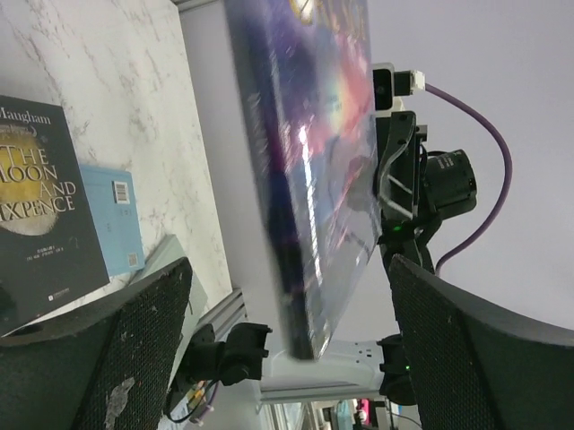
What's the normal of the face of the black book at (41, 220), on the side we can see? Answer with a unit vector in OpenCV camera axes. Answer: [0.96, -0.17, -0.22]
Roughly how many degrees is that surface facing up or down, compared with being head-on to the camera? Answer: up by 13 degrees
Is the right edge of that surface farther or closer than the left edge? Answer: farther
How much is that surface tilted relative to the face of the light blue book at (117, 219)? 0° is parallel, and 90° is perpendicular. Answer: 1 degree
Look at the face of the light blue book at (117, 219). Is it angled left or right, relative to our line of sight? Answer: right
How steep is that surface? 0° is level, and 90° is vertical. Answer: 1 degree
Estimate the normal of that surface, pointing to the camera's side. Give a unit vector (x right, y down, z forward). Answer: [0.97, -0.15, -0.20]
